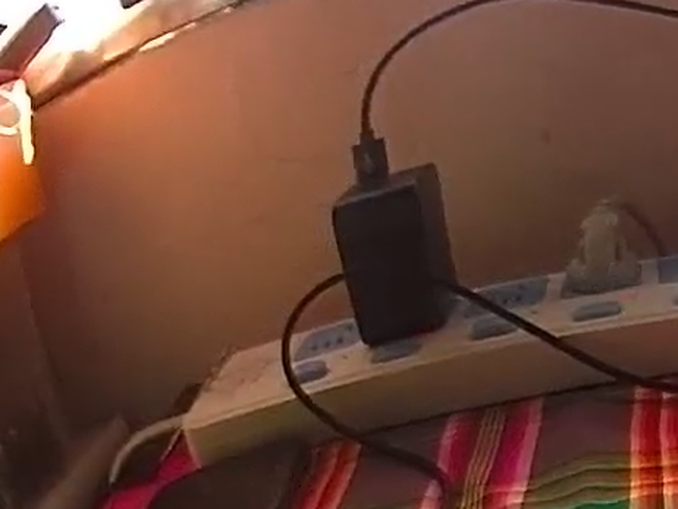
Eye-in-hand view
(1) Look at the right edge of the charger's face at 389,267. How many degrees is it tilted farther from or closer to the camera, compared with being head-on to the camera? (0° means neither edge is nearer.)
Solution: 4° closer
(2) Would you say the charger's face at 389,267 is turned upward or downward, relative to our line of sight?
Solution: down
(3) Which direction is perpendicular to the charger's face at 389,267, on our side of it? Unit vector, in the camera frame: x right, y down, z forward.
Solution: [-0.12, 0.27, -0.96]
